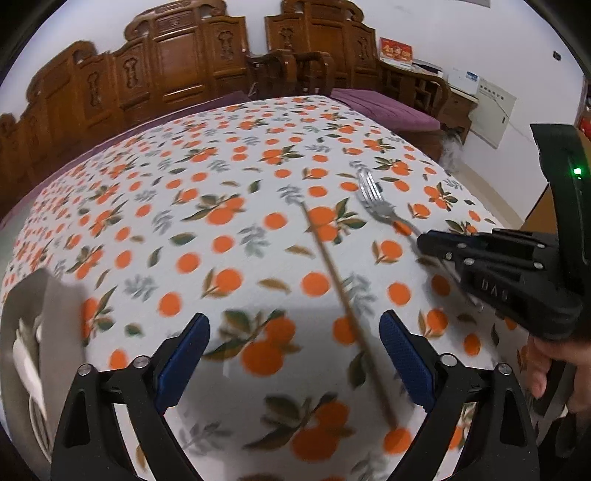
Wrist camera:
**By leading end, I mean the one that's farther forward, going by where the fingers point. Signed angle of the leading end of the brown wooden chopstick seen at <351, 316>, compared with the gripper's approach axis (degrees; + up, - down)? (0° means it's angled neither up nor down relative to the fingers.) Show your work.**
Ends: upper <301, 202>; lower <394, 429>
Axis, lower to upper (right, down, forward): (-0.27, -0.74, 0.62)
Fingers: (-0.01, -0.22, 0.98)
Result: 37

